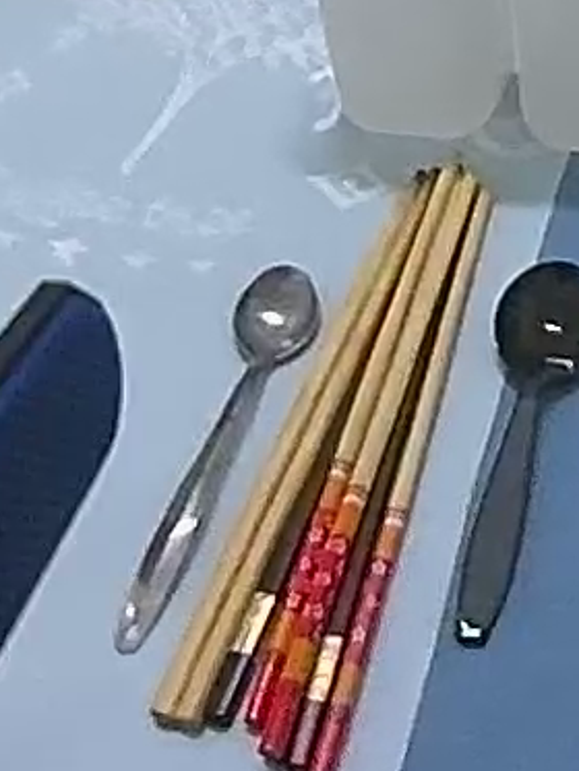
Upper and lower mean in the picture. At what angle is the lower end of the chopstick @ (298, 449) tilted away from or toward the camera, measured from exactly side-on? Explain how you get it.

Ends: lower (173, 729); upper (430, 167)
Axis, upper to lower (right, down, forward): x=-0.36, y=0.72, z=-0.59
Result: 36° toward

